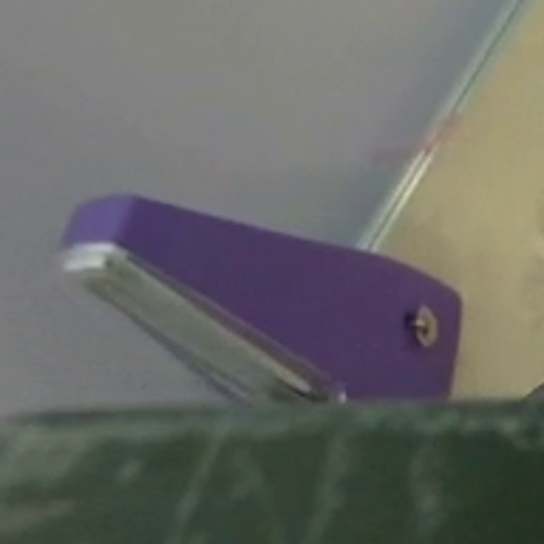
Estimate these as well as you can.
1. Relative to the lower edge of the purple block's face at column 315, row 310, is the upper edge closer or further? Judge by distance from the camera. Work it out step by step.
Normal (right, down, forward): (0.60, -0.17, -0.78)
Result: Further.
